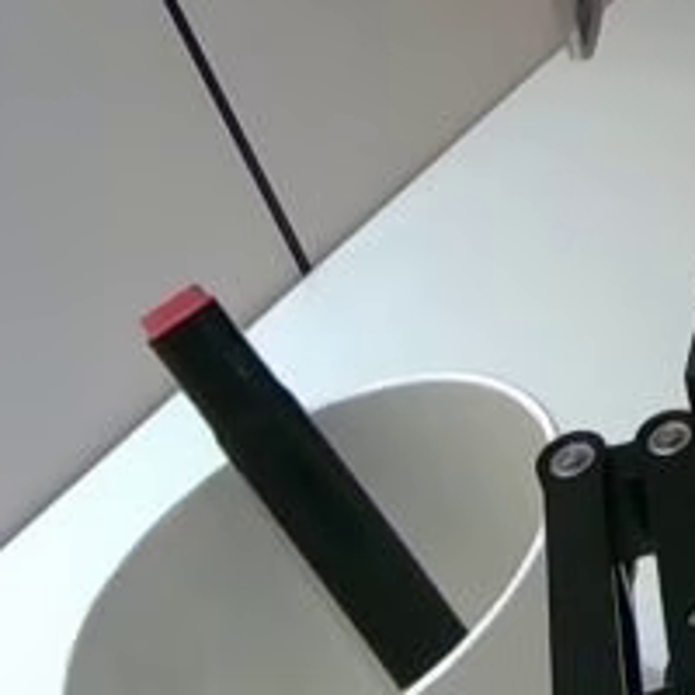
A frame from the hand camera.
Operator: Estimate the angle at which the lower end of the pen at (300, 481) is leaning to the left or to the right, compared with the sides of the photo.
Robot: 37 degrees right.
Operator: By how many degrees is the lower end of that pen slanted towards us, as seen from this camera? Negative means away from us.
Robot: -6
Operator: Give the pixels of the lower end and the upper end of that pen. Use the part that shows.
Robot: (436, 663) and (166, 301)
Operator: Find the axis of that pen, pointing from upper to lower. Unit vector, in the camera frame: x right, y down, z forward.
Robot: (0.60, 0.80, 0.06)
